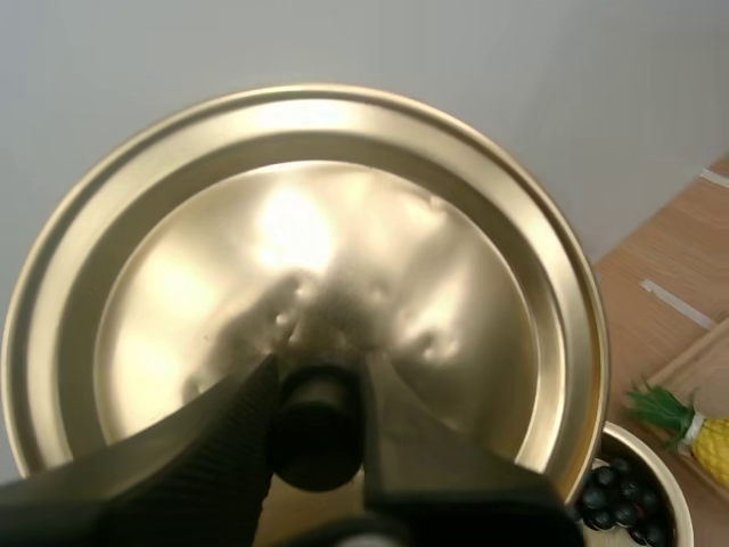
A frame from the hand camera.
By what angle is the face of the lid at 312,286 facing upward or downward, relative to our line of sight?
8 deg down.
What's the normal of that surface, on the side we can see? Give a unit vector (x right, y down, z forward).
(0.04, 0.11, -0.99)
